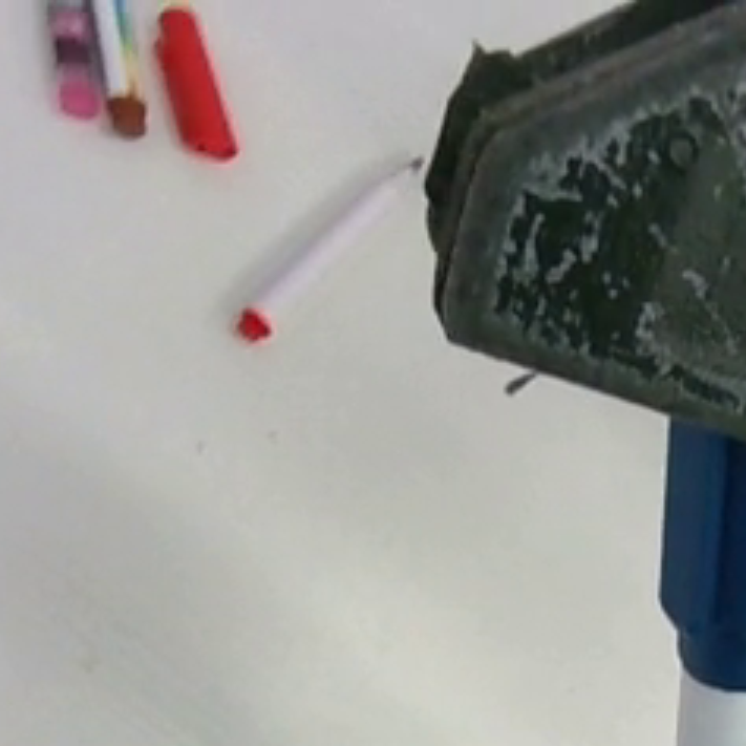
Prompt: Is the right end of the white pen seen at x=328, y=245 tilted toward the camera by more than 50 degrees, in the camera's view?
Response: nope

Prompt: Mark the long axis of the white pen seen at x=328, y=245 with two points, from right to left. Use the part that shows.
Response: x=419, y=158 and x=238, y=332

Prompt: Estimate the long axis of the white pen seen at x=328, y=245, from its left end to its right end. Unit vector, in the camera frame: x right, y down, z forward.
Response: (0.59, -0.63, 0.51)

